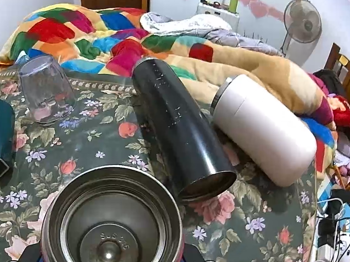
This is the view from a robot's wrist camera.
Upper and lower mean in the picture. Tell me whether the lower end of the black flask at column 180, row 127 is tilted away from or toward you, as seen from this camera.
toward
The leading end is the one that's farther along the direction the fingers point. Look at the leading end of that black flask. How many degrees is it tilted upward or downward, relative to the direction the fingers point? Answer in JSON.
{"direction": "up", "degrees": 45}
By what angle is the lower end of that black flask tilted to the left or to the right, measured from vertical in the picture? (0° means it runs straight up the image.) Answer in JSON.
{"direction": "right", "degrees": 27}
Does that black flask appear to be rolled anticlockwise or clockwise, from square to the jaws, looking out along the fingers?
anticlockwise
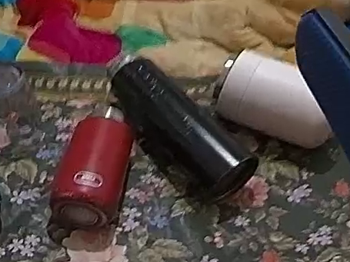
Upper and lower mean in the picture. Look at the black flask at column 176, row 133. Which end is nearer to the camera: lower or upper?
the lower end
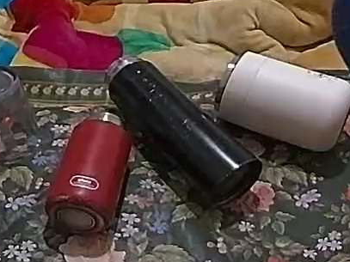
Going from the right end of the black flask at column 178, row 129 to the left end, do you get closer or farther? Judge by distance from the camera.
farther
